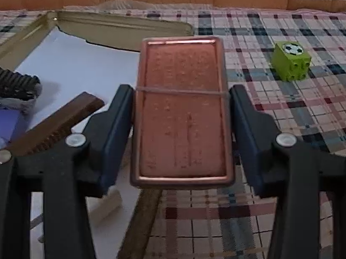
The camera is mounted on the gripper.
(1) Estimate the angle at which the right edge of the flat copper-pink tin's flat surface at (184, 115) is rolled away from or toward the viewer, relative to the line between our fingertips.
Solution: 3° toward the viewer
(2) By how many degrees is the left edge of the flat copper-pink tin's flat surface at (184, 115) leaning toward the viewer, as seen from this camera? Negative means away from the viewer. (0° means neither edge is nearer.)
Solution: -2
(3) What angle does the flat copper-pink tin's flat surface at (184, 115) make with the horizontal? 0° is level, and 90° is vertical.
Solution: 23°
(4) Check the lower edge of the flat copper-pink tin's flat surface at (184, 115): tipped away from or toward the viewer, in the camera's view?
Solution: toward the viewer
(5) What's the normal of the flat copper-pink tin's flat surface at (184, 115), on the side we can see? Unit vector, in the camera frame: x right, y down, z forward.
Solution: x=-0.07, y=-0.30, z=-0.95
